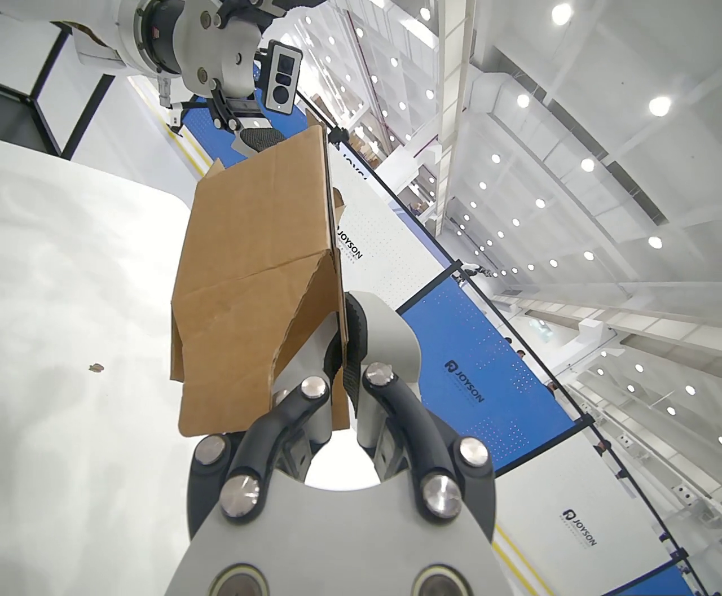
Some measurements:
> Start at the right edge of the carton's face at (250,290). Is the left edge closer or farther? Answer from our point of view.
farther
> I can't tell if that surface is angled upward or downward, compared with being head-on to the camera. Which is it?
up
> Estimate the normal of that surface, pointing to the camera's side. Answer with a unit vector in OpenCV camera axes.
(-0.24, -0.38, -0.90)
